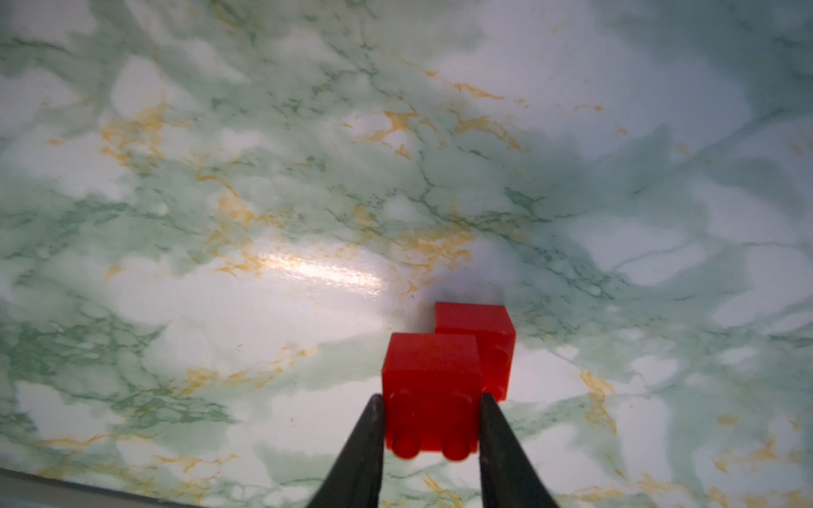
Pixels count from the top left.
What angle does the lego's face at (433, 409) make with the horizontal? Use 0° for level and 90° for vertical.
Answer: 12°
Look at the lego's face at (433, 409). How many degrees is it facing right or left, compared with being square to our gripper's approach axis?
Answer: 0°
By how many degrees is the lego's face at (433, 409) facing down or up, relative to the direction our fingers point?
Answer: up by 21°
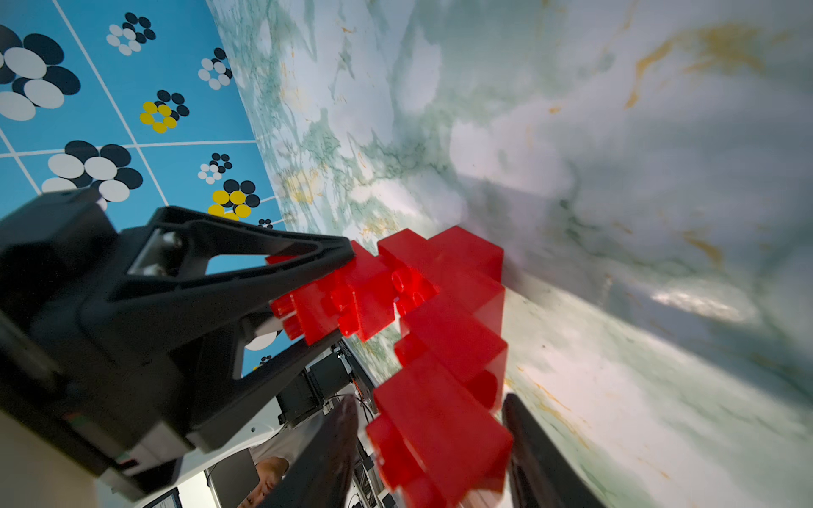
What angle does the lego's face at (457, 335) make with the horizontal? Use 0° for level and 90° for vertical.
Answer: 88°
